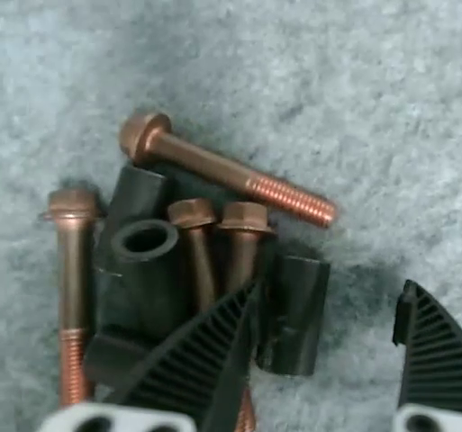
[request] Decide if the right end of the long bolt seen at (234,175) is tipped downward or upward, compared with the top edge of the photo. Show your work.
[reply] Ends: right (336,217); left (121,128)
Result: down
